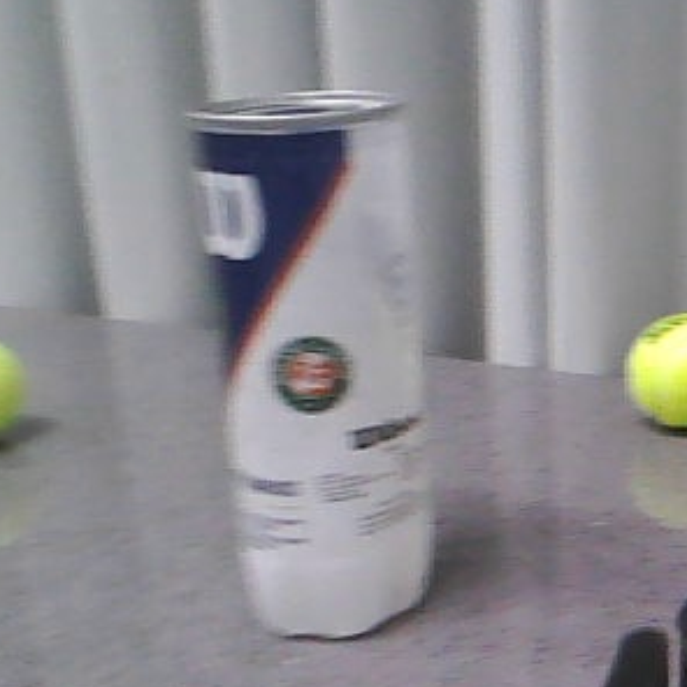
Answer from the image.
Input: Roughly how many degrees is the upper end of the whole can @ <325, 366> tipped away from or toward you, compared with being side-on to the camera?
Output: 21° toward.
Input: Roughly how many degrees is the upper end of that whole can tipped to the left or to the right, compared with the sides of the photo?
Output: 5° left.
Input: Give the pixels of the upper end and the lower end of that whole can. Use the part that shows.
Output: <300, 91> and <347, 634>
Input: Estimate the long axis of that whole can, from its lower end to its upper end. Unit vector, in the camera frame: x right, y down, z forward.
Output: (-0.07, -0.94, -0.32)
